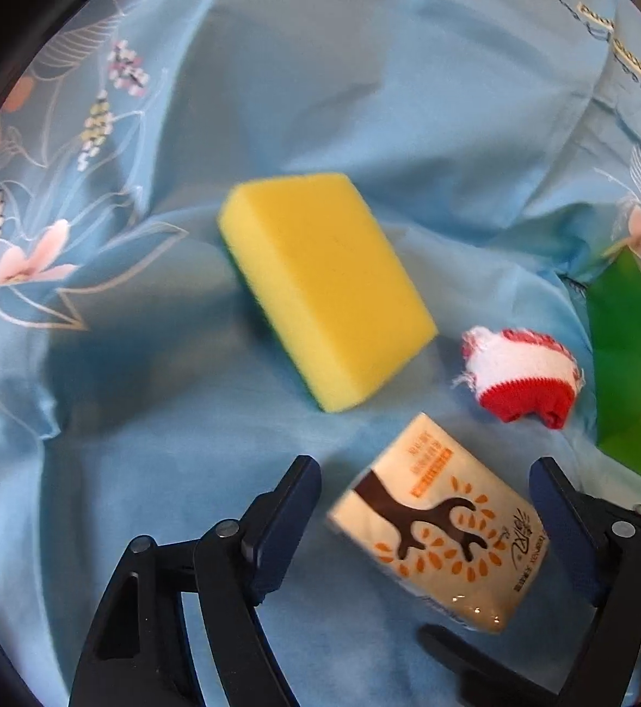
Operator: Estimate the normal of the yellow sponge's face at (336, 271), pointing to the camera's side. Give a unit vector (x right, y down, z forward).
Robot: [0.50, -0.24, -0.83]
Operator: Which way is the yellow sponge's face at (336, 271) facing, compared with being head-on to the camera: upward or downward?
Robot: upward
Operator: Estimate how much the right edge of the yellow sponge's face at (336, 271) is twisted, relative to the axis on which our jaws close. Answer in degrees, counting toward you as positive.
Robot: -46
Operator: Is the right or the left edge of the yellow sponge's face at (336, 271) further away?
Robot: the right edge
